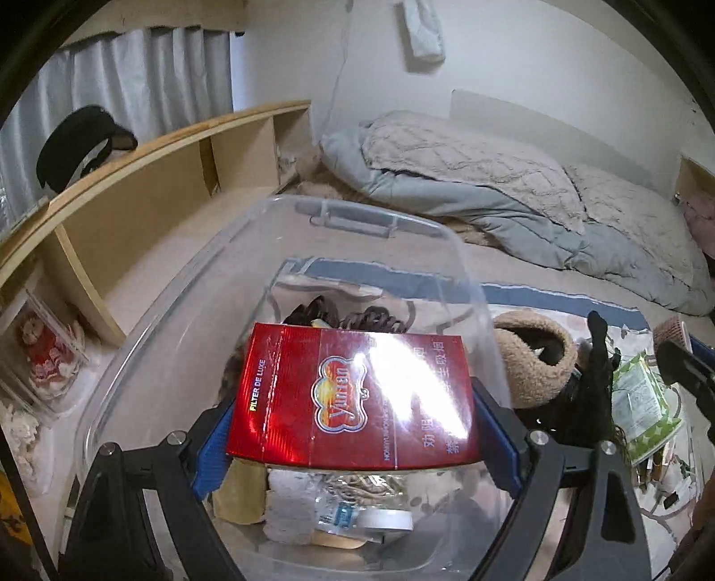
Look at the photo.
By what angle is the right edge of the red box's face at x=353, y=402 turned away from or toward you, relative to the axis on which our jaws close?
Away by 4°.
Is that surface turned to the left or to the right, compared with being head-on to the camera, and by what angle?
Right by 4°.
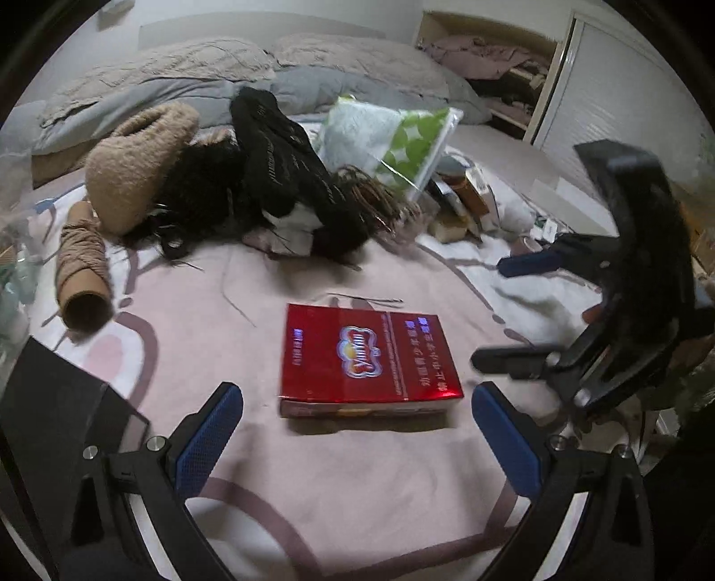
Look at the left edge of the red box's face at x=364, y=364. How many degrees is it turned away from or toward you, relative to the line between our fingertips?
Toward by 10°.
